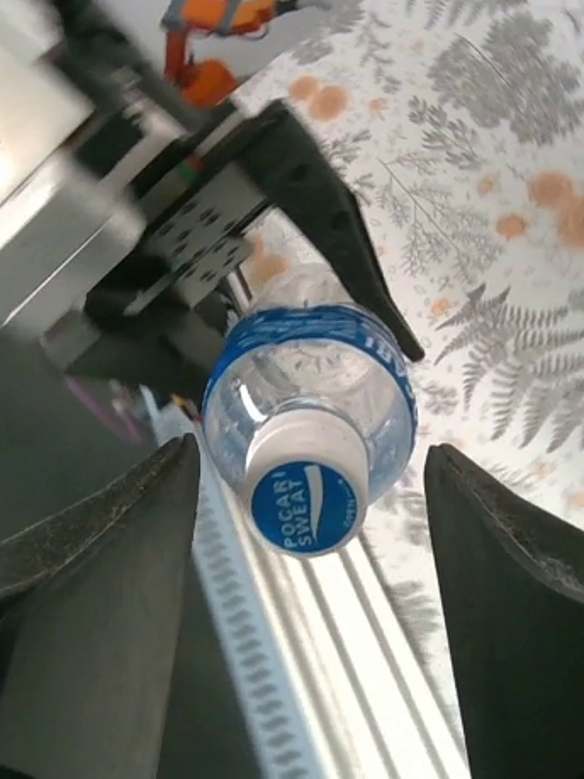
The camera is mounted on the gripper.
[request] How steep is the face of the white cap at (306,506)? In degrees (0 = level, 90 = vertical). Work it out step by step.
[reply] Normal (right, down, forward): (-0.06, 0.31, -0.95)
Up: (-0.47, -0.30, -0.83)
Result: 44°
